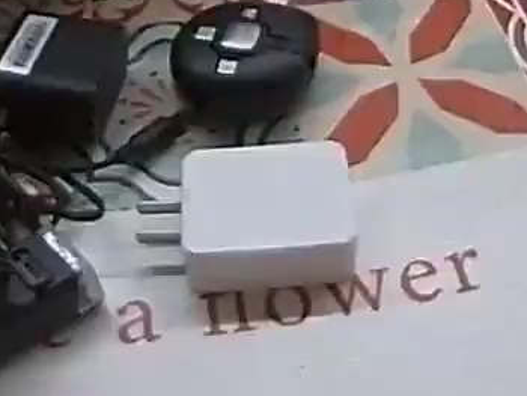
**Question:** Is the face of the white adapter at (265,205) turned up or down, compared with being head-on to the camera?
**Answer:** Up

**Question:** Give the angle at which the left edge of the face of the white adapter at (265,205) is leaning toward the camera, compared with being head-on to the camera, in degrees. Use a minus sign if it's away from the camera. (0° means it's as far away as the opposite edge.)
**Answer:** -2

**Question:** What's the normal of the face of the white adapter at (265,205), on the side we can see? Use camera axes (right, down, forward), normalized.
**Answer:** x=-0.03, y=-0.61, z=-0.79

